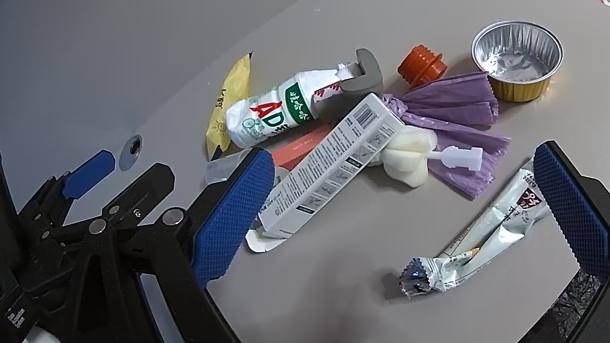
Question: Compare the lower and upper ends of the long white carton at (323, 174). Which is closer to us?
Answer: the upper end

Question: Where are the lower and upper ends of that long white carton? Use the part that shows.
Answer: (259, 239) and (388, 106)

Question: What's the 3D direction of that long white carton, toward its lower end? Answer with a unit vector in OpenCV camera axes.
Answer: (-0.65, 0.68, 0.34)

